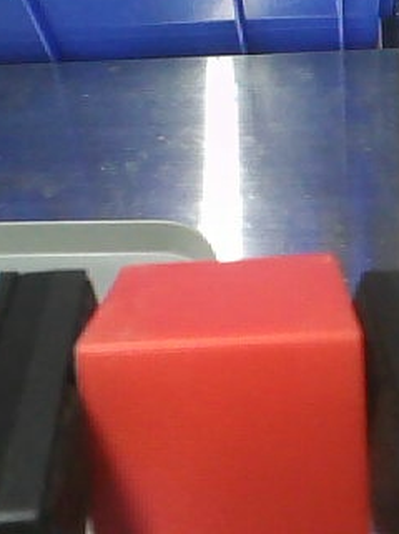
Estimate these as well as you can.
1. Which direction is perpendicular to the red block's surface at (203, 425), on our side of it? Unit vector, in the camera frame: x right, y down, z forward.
(0.09, 0.37, -0.92)
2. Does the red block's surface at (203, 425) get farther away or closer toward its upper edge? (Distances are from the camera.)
closer
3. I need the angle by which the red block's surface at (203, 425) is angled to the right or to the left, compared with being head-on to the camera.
7 degrees to the right
